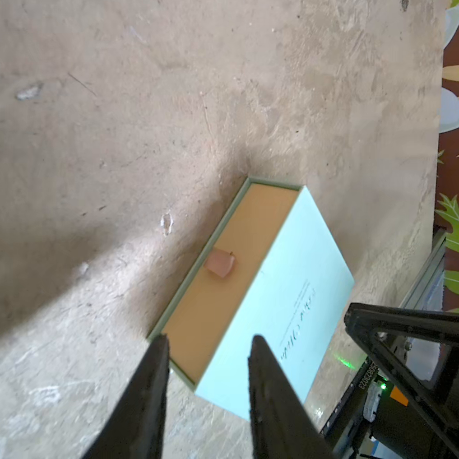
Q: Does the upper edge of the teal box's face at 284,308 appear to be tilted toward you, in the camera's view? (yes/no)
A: yes
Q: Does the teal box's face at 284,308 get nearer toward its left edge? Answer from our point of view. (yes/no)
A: yes
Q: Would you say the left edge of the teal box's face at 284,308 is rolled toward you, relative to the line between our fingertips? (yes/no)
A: yes
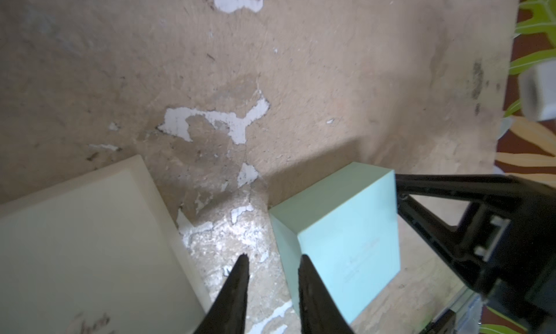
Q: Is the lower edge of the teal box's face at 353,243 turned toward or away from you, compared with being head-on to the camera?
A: away
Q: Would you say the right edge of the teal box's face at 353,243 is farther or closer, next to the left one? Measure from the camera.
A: farther
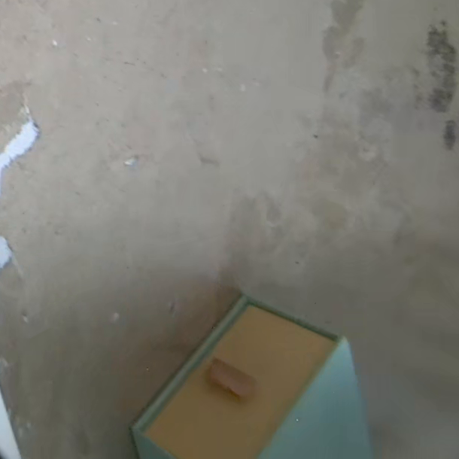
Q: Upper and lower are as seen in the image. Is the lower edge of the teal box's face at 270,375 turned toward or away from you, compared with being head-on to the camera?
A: toward
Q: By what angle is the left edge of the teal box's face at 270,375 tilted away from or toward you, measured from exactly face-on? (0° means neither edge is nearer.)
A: 3° away
